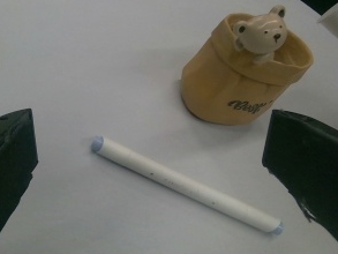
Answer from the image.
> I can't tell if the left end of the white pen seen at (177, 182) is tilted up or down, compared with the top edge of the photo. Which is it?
up
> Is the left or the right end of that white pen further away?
right
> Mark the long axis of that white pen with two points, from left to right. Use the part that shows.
(92, 141) and (282, 231)
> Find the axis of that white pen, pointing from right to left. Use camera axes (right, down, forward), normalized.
(-0.89, -0.42, -0.16)
